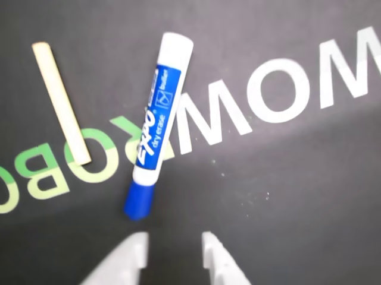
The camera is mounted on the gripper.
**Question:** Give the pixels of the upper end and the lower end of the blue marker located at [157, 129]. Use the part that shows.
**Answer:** [179, 34] and [135, 219]

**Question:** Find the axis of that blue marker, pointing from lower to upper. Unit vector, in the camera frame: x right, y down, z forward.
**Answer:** [0.26, -0.95, -0.19]

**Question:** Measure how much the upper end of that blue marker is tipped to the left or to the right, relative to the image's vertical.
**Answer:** 13 deg to the right

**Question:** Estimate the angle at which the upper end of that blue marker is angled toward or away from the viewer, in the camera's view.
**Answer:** 12 deg toward the viewer

